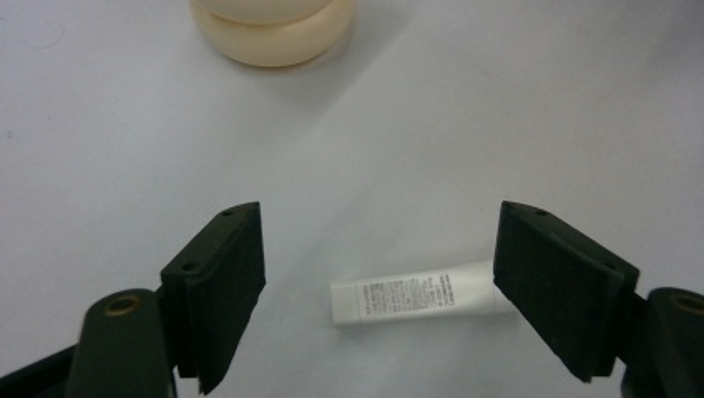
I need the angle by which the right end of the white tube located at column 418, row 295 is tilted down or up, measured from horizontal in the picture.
up by 5 degrees
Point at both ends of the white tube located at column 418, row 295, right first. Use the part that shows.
column 511, row 286 and column 331, row 304
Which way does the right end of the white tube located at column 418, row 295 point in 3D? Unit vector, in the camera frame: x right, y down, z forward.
[1.00, -0.09, 0.00]
